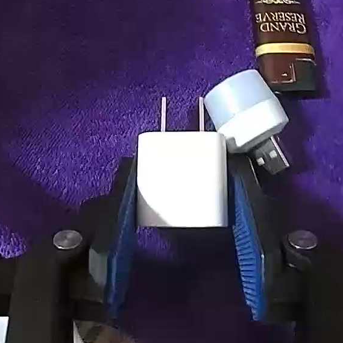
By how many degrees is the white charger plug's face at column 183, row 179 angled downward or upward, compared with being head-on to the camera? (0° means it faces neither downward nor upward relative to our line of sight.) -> 9° up.
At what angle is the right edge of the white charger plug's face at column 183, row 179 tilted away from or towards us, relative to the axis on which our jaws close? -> 3° towards.
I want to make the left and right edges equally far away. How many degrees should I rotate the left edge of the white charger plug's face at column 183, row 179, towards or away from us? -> Turn it 3° towards us.
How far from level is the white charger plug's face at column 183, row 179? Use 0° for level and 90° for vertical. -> 3°.
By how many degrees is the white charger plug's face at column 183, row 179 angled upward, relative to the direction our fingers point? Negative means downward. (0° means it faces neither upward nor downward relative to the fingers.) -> 40
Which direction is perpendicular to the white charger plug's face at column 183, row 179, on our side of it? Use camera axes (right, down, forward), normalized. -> (-0.08, -0.17, -0.98)
